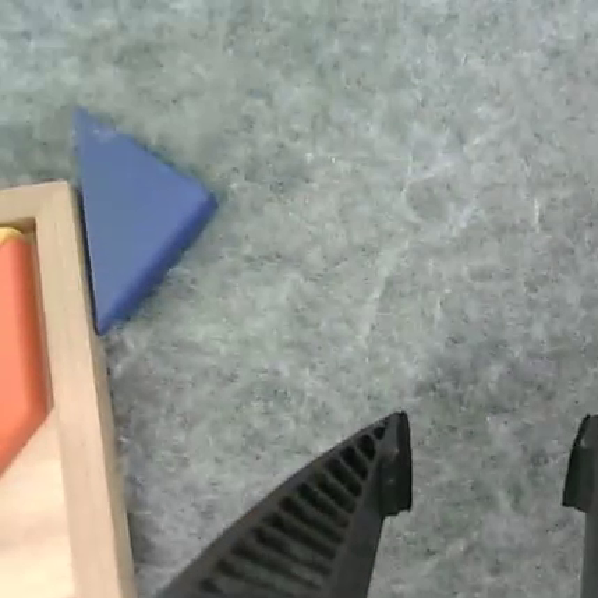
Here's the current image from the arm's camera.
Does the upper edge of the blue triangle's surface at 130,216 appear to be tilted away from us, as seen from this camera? yes
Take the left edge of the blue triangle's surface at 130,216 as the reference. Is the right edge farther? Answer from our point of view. no
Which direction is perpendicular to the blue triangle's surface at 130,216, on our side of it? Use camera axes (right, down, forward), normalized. (-0.16, -0.26, -0.95)
